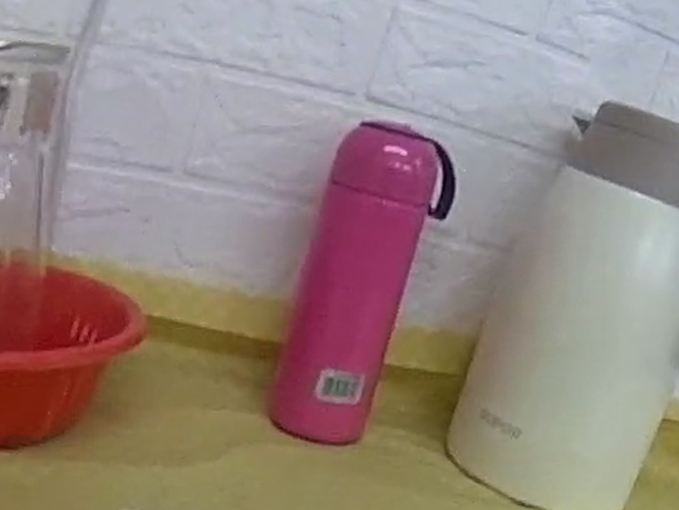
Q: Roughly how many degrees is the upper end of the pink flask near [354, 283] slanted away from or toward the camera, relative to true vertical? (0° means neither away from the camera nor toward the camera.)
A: 6° away from the camera
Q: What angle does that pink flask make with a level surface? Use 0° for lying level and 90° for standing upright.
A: 84°
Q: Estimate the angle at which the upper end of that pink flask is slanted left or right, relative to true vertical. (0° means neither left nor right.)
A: 0°
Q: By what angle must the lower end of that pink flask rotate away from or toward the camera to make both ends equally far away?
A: Turn it 7° toward the camera
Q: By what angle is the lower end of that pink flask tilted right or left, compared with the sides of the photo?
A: 16° left
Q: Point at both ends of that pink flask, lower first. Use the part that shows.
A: [310, 442] and [402, 126]
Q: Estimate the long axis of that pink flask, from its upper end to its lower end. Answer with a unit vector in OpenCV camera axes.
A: x=-0.26, y=0.96, z=0.10
